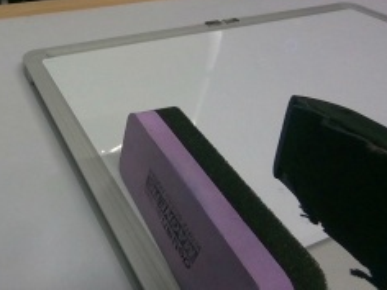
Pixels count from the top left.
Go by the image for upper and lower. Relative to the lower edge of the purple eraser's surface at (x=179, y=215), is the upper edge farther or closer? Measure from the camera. closer
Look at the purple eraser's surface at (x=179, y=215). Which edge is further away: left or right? the left edge
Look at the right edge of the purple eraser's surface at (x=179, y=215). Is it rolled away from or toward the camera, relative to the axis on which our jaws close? toward the camera
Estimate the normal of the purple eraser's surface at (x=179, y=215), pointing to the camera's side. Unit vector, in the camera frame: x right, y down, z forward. [-0.80, 0.16, -0.58]
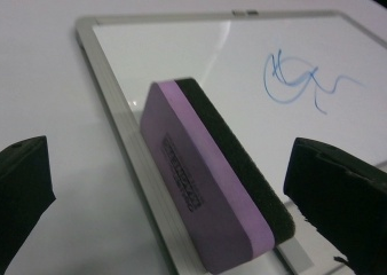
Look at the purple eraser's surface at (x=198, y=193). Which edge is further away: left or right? the left edge
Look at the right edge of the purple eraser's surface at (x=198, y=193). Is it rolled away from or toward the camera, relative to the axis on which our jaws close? toward the camera
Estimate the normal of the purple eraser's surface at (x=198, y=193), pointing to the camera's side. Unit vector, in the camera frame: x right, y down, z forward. [-0.79, 0.16, -0.59]
